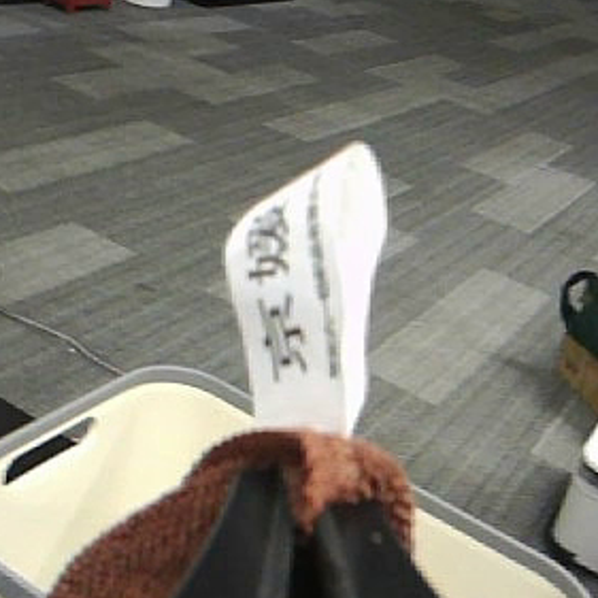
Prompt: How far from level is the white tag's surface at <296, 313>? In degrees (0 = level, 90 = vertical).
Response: 66 degrees

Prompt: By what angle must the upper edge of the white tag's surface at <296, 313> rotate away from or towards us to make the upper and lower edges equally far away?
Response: Turn it towards us by 11 degrees

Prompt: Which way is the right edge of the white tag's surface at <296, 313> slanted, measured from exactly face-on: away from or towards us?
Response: Towards

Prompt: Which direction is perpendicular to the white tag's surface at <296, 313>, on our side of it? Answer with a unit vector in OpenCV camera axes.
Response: [-0.52, -0.17, -0.84]

